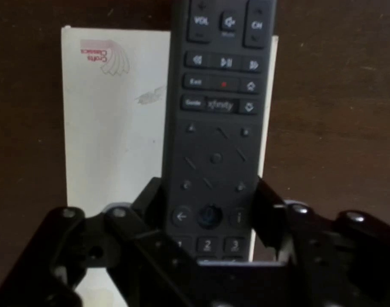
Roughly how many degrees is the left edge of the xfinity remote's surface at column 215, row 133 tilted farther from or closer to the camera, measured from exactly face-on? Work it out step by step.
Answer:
Normal (right, down, forward): x=0.26, y=0.13, z=-0.96
Result: 19° closer
